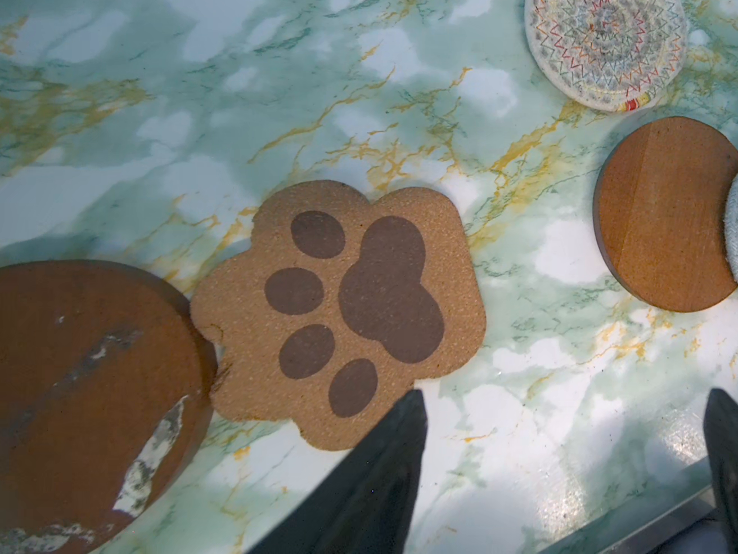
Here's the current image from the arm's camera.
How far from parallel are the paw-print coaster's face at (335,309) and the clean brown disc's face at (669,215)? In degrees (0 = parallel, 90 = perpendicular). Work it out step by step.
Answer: Normal (right, down, forward): x=-0.23, y=0.08, z=-0.97
Other normal: x=-0.20, y=0.07, z=-0.98
Result: 2 degrees
